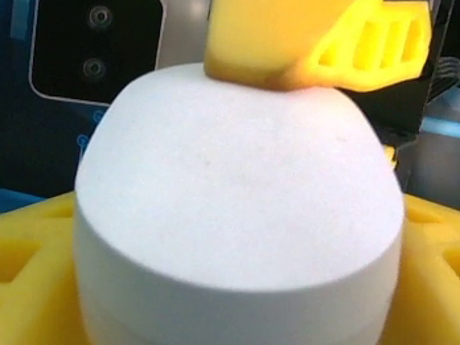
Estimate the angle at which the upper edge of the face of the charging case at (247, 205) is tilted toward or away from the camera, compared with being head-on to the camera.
Away from the camera by 47 degrees.
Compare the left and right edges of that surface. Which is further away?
The right edge.
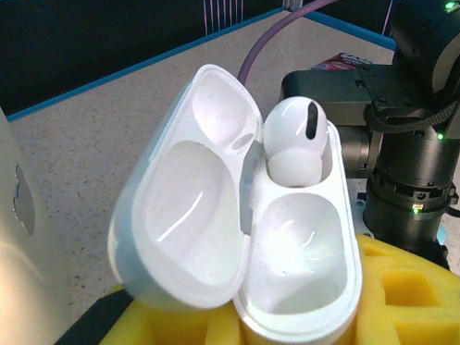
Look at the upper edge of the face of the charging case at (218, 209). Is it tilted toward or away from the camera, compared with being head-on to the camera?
Away from the camera.
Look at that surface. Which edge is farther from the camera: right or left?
The right edge.
